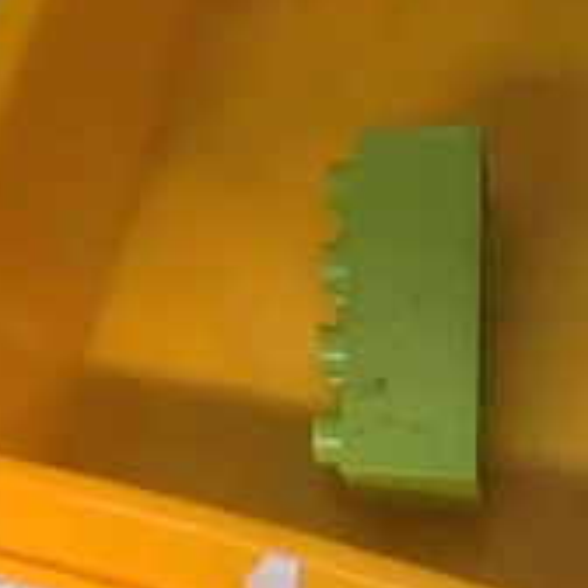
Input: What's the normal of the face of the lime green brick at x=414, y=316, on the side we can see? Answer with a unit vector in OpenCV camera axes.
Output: (-0.17, -0.35, -0.92)
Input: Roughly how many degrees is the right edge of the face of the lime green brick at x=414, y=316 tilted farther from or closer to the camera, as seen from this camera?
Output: Closer by 7 degrees.
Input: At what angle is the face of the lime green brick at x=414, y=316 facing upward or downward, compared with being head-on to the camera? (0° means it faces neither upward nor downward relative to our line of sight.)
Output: Up by 20 degrees.
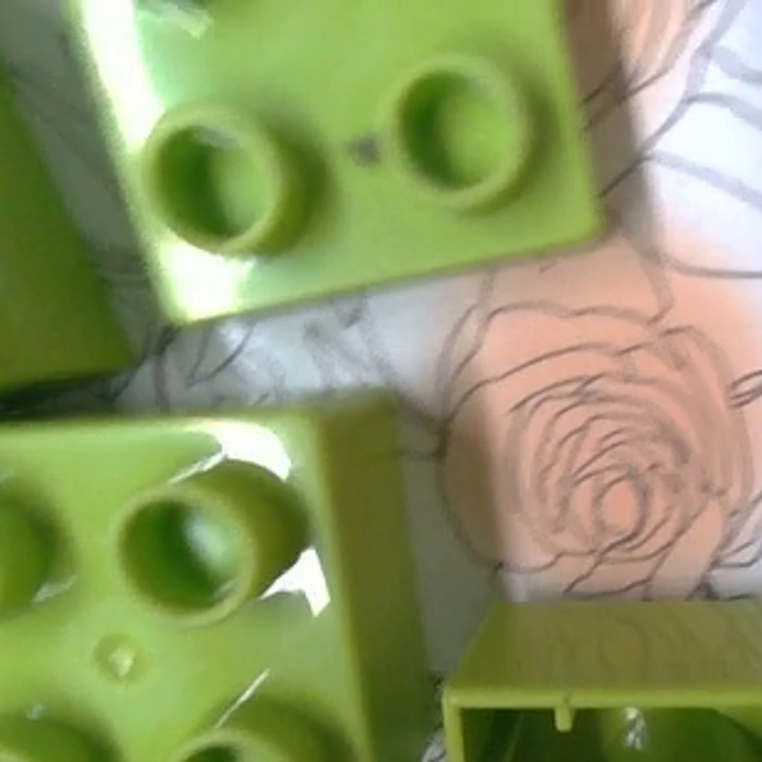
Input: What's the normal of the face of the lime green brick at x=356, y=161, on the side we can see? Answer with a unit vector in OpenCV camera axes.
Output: (-0.22, 0.07, -0.97)
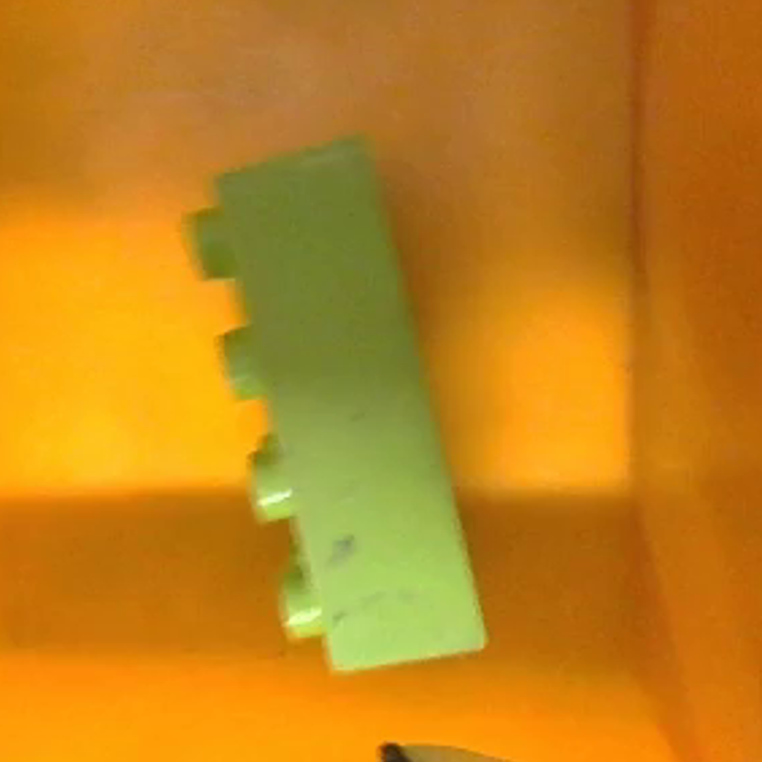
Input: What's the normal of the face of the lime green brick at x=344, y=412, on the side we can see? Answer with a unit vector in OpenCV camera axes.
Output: (-0.03, 0.08, -1.00)
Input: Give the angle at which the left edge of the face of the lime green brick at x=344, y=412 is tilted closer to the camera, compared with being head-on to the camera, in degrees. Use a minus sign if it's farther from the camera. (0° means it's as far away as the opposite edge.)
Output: -4
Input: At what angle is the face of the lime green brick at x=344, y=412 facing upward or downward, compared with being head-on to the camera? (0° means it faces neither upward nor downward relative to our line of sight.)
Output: Down by 6 degrees.
